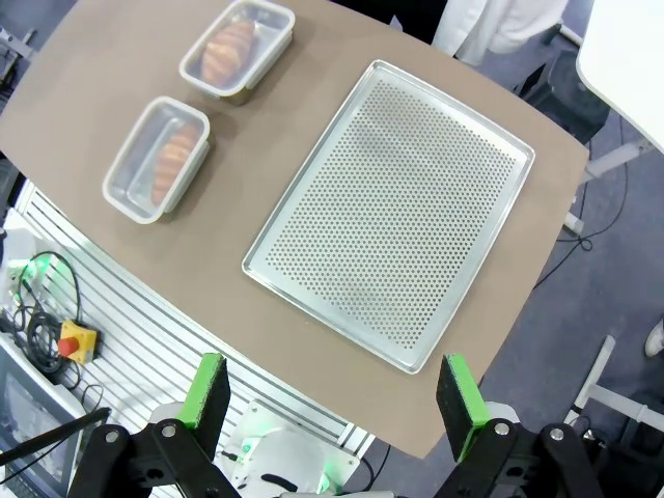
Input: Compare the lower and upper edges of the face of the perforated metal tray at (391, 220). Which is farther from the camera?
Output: The upper edge.
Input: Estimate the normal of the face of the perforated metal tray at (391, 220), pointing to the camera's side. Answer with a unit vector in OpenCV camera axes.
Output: (-0.06, -0.09, -0.99)
